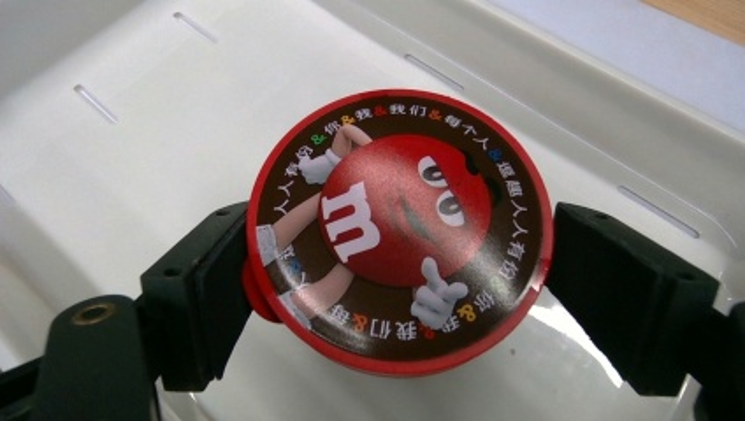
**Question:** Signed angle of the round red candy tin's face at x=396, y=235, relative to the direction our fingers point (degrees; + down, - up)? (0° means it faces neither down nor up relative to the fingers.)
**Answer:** -38

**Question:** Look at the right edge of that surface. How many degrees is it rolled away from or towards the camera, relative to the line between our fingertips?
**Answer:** towards the camera by 1°

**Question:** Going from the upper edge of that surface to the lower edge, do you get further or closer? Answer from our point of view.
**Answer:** closer

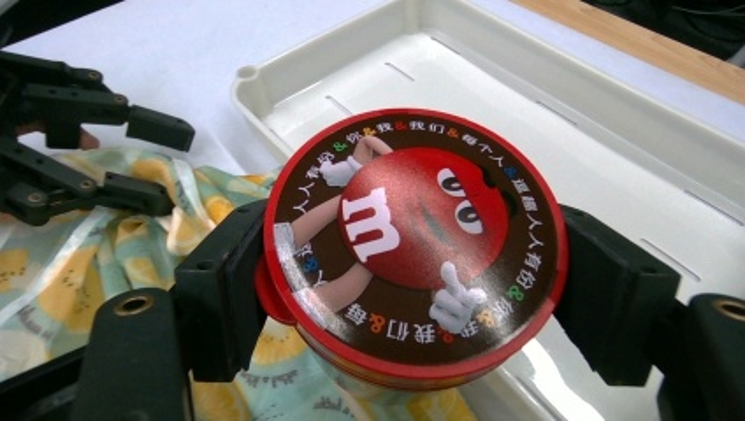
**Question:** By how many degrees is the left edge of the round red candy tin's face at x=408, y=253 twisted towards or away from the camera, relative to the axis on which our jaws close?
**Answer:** towards the camera by 1°

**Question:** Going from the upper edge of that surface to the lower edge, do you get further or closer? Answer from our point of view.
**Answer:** closer

